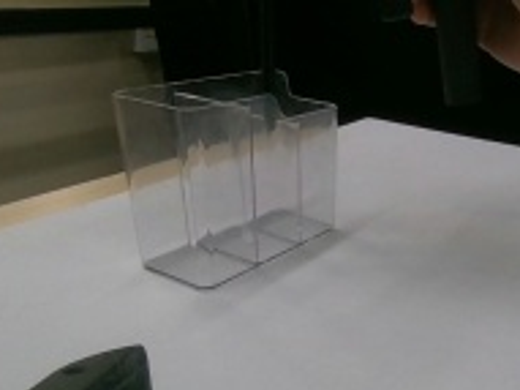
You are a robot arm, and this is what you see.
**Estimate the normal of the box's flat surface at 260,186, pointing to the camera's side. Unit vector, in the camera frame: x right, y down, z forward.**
(0.72, 0.22, -0.66)

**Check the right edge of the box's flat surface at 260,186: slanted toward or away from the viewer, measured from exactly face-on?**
away

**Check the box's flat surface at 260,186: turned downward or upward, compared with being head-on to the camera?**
down

